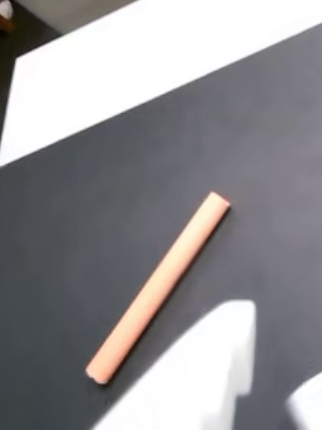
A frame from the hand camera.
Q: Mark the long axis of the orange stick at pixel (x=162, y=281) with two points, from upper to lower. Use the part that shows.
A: (x=222, y=197) and (x=92, y=378)
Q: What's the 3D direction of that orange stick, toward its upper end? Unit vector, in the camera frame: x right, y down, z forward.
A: [0.58, -0.80, -0.13]
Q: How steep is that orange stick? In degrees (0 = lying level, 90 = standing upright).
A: 0 degrees
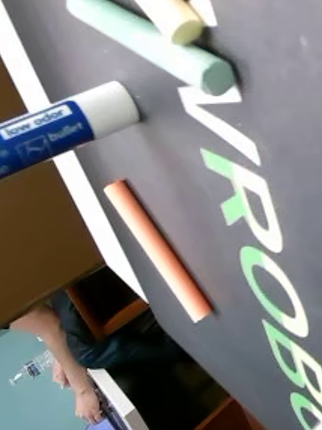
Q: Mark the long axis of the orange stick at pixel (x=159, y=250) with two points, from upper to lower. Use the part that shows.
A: (x=111, y=182) and (x=205, y=317)
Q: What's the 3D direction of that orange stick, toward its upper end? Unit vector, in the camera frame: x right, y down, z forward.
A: [-0.54, -0.83, 0.15]
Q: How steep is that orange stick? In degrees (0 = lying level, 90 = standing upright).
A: 1 degree
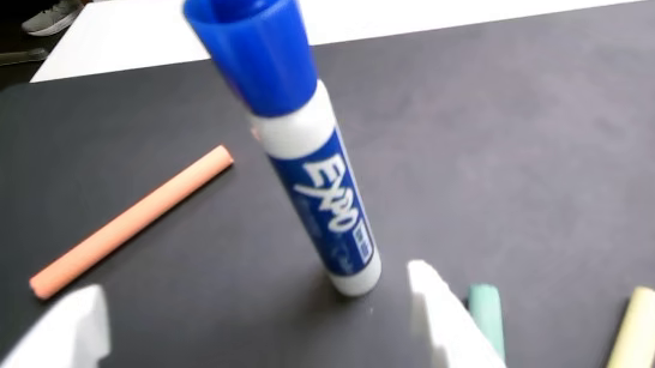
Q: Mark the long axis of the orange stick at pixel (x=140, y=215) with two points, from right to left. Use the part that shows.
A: (x=228, y=151) and (x=34, y=293)
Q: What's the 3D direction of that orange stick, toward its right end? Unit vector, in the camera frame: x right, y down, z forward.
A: [0.76, -0.63, 0.17]
